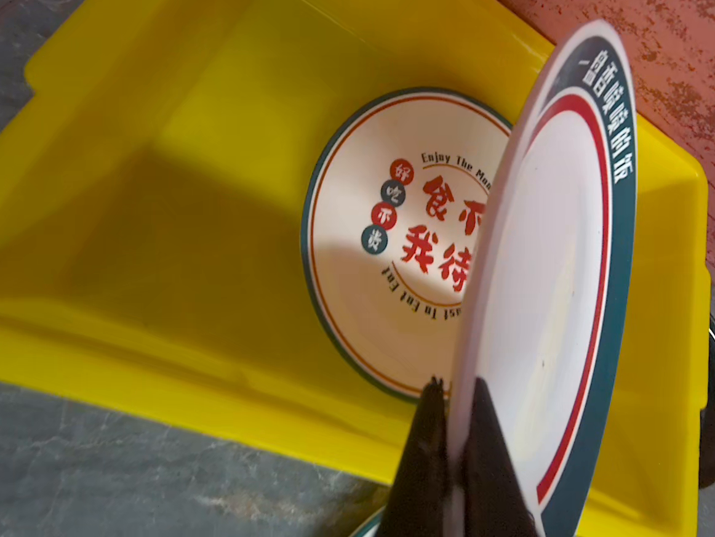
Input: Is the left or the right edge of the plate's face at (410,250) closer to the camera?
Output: the left edge
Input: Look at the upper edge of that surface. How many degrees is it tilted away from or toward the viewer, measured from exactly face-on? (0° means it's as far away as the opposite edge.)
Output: 7 degrees away from the viewer
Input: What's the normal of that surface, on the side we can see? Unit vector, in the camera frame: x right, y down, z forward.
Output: x=0.29, y=-0.07, z=-0.95
